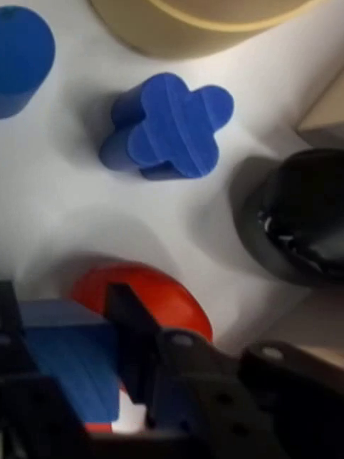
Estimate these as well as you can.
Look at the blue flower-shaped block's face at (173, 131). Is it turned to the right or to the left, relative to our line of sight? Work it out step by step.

Normal (right, down, forward): (0.34, 0.09, -0.94)
Result: To the right.

